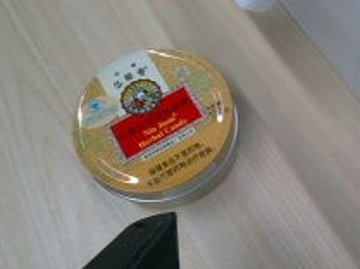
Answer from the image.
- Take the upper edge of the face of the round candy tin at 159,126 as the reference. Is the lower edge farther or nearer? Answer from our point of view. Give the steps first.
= Normal (right, down, forward): x=-0.26, y=-0.47, z=-0.84
Result: nearer
